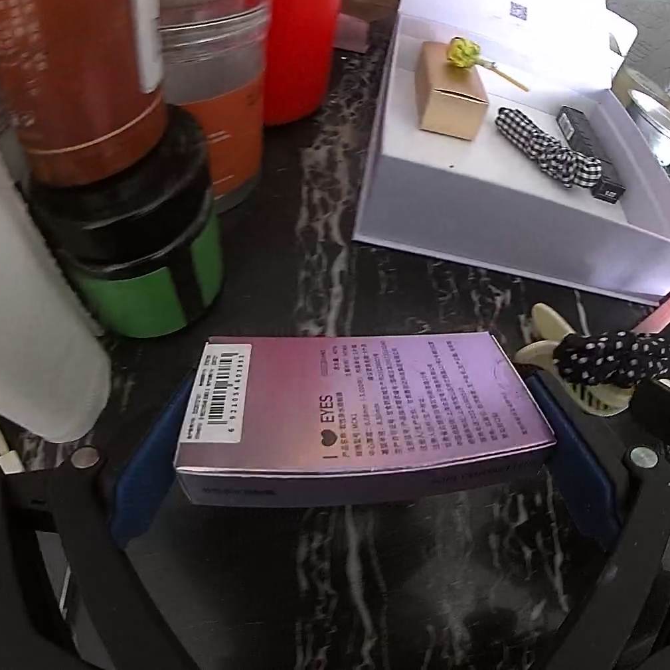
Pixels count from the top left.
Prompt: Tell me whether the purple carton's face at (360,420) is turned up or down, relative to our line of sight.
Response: Up

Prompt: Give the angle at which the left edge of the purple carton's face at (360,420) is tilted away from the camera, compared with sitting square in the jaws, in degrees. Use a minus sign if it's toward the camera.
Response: -3

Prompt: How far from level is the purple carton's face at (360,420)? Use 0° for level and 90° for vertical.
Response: 27°

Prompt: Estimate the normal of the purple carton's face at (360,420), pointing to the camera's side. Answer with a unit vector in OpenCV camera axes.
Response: x=0.02, y=-0.80, z=-0.61

